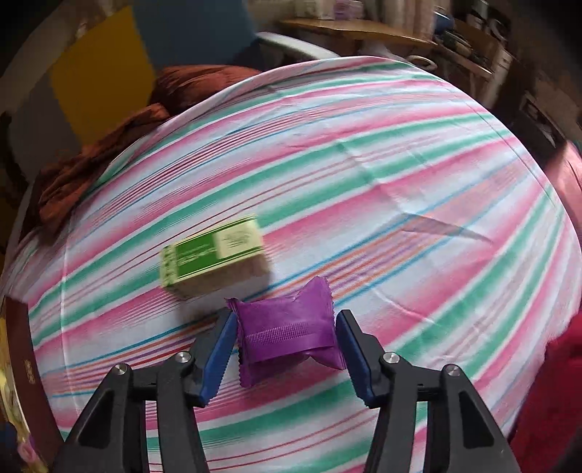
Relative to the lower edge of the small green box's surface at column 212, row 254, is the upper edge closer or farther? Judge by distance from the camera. Farther
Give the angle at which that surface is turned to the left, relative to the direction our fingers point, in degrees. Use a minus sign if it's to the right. 8
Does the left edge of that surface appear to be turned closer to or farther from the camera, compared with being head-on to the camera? Farther
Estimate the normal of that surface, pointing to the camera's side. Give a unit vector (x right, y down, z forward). (-0.08, -0.47, -0.88)
